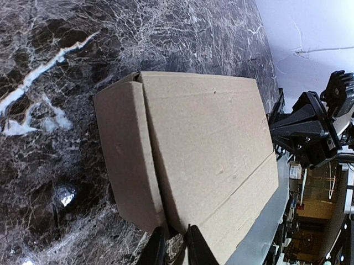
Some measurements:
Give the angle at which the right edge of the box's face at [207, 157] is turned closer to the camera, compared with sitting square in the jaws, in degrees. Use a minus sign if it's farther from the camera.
-44
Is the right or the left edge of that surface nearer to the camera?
Left.
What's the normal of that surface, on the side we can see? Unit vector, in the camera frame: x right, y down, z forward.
[0.70, -0.14, -0.70]
